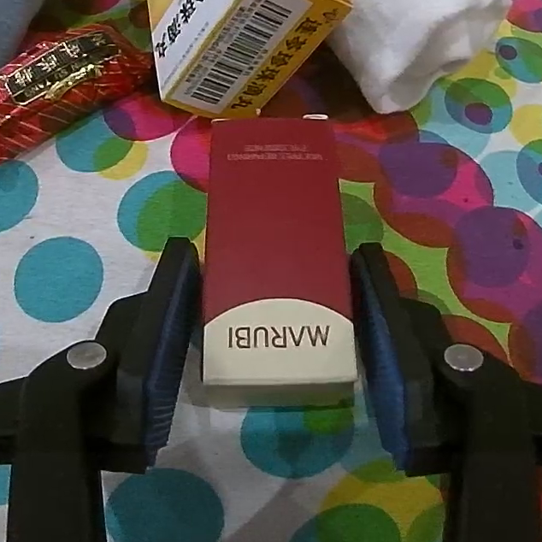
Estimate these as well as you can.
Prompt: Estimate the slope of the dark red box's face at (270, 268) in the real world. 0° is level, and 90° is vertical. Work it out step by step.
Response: Normal (right, down, forward): (0.00, -0.39, -0.92)
Up: (0.03, -0.38, -0.92)
Result: 2°

